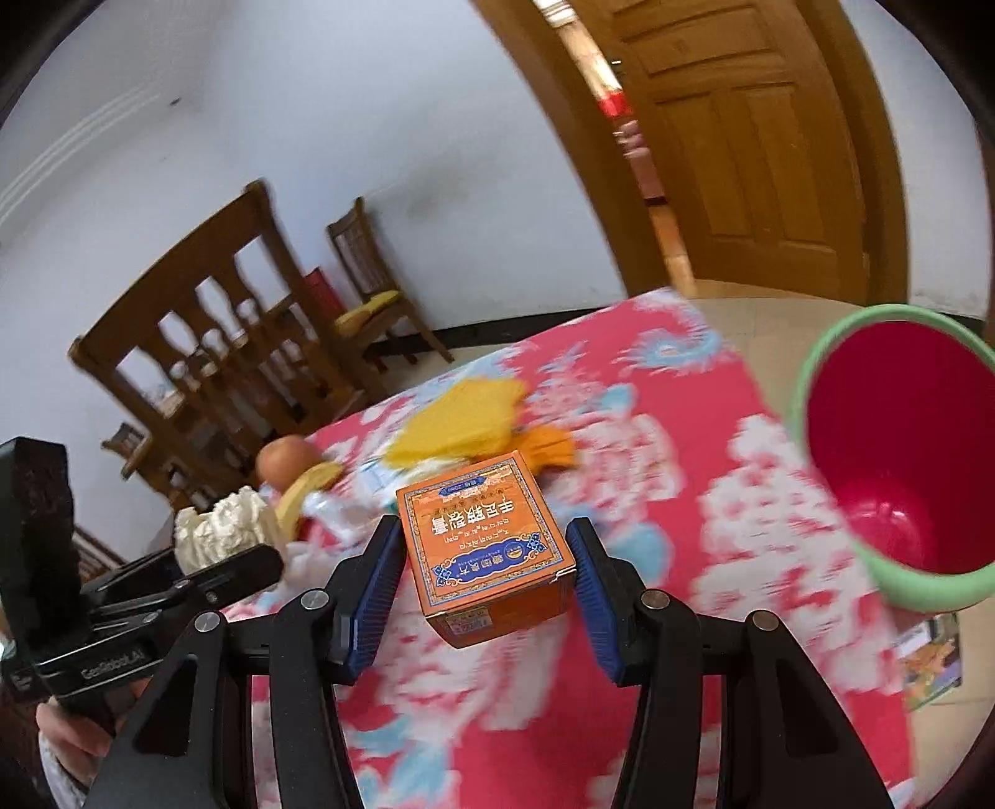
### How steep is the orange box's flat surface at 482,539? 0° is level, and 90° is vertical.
20 degrees

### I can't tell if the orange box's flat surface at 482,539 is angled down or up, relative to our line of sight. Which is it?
up

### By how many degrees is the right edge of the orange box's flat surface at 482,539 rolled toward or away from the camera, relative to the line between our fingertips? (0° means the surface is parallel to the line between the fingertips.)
8 degrees toward the camera

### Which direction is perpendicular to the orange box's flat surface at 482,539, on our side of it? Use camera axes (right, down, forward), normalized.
x=-0.13, y=-0.73, z=-0.67

